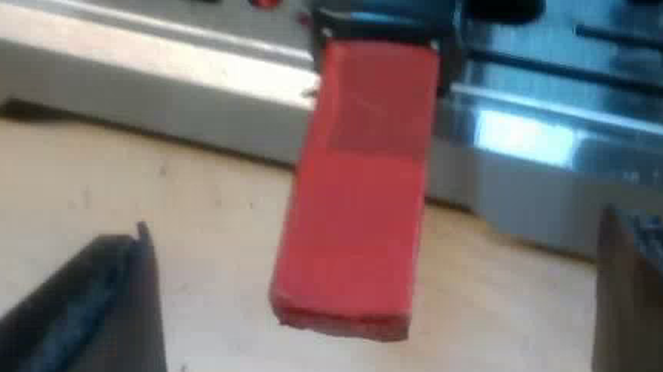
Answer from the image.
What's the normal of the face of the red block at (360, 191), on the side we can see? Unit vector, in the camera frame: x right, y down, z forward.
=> x=-0.09, y=-0.51, z=-0.86
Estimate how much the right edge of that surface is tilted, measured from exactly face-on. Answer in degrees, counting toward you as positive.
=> 4
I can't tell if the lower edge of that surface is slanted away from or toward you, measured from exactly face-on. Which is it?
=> Toward.
